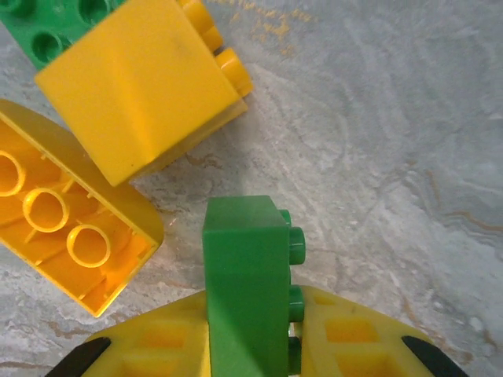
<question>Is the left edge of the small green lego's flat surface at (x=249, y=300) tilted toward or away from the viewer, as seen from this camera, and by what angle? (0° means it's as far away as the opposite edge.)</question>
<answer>toward by 5 deg</answer>
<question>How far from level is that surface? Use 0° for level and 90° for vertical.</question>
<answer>8 deg</answer>
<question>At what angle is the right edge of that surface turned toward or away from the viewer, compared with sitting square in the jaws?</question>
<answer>away by 5 deg</answer>
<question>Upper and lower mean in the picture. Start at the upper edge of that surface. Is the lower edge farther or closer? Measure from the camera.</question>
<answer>farther</answer>
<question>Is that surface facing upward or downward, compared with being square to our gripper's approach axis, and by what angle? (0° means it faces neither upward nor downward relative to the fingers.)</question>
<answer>up by 15 deg</answer>
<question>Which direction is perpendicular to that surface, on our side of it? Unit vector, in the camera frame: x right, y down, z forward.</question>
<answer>(0.08, 0.17, -0.98)</answer>
